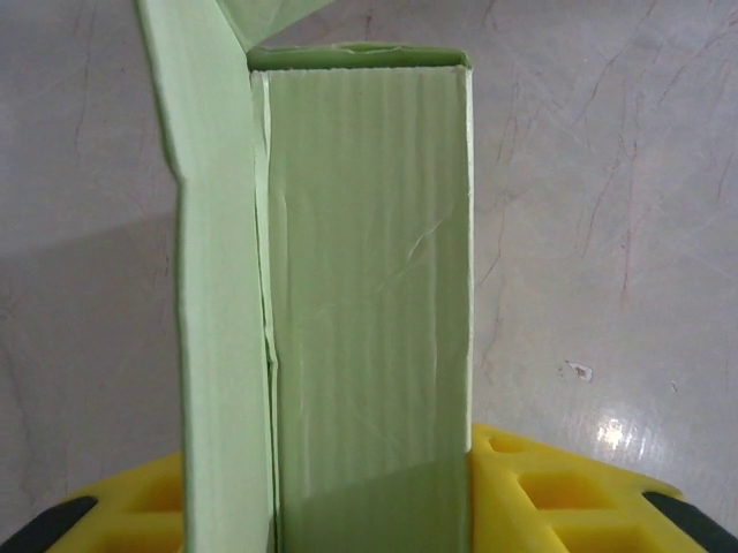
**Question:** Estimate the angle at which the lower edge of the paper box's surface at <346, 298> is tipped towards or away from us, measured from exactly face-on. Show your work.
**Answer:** Normal (right, down, forward): [0.02, 0.01, -1.00]
Result: 3 deg away from us.

